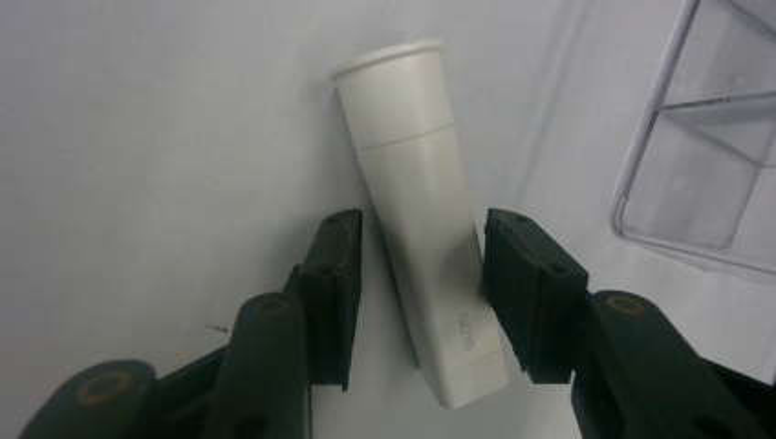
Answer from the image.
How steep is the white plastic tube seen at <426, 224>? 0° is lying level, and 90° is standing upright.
3 degrees
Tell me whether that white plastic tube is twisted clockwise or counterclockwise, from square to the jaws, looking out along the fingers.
counterclockwise
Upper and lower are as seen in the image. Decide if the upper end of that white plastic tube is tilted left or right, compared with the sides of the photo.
left
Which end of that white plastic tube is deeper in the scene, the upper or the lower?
lower
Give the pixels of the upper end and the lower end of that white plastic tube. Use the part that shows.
<384, 49> and <469, 404>
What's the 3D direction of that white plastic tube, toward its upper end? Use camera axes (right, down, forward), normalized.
(-0.25, -0.93, -0.28)
